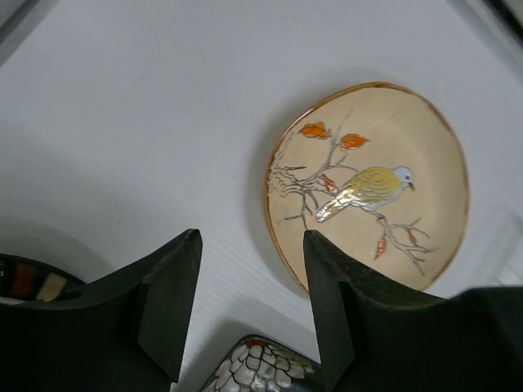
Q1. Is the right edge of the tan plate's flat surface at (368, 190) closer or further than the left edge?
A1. Further.

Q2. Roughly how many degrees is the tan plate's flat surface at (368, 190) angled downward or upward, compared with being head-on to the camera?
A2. Down by 3°.

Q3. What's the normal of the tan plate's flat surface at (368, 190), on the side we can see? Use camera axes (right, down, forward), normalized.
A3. [0.24, 0.06, -0.97]

